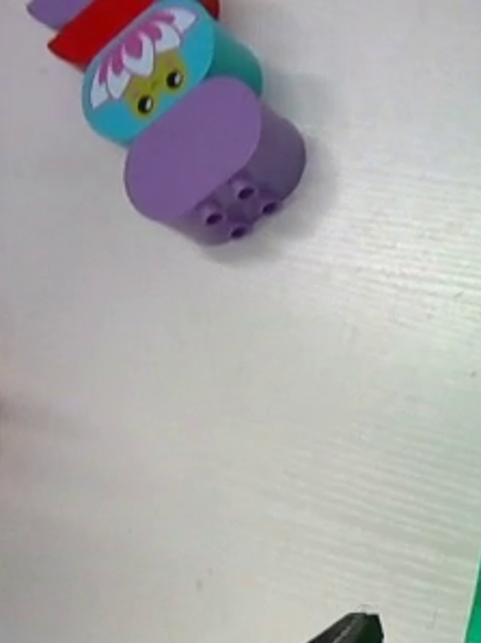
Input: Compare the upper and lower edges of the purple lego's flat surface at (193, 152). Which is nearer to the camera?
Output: lower
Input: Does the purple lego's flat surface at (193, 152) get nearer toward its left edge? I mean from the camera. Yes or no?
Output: no
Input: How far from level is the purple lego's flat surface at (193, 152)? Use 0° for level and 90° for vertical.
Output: 1 degree
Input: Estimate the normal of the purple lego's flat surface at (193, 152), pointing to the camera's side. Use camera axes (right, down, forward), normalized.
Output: (-0.54, -0.18, -0.82)
